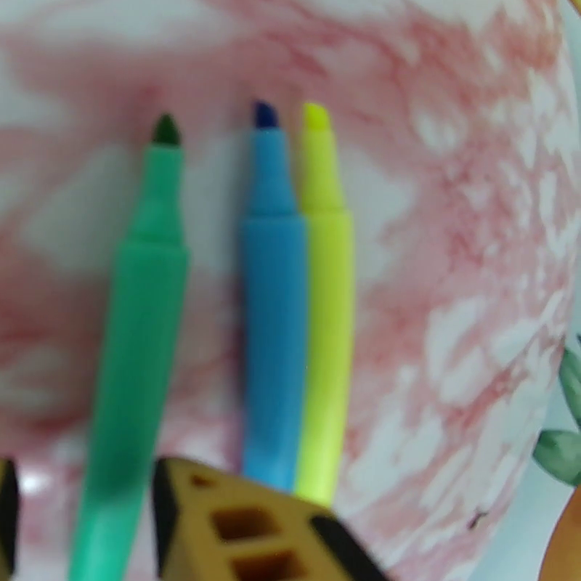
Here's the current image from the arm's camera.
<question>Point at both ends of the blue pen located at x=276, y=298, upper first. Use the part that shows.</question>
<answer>x=262, y=101 and x=267, y=492</answer>
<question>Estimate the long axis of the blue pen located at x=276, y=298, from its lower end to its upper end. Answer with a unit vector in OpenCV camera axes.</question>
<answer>(-0.02, -0.98, -0.18)</answer>
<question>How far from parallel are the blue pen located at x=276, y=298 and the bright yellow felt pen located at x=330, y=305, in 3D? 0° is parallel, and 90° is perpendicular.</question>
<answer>2 degrees.</answer>
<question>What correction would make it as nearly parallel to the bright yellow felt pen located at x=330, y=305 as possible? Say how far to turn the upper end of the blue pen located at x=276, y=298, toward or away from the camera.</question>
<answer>Turn it toward the camera by 1 degree.</answer>
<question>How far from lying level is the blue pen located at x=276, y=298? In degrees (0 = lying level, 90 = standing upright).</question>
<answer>4 degrees.</answer>
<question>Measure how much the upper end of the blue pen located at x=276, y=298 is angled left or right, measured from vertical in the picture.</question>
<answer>Left by 1 degree.</answer>
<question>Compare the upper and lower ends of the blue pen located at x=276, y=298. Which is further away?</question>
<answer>The lower end.</answer>
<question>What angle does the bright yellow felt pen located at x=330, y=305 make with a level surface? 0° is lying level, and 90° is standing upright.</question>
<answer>4 degrees.</answer>
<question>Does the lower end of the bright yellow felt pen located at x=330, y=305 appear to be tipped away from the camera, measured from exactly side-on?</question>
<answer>Yes.</answer>
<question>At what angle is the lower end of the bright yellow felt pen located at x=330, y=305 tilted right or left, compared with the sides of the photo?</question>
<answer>Right by 1 degree.</answer>
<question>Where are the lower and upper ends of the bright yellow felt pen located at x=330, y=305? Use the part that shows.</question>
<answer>x=317, y=505 and x=313, y=102</answer>
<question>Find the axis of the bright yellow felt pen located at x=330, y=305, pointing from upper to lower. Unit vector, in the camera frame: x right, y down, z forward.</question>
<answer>(0.05, 0.98, 0.20)</answer>
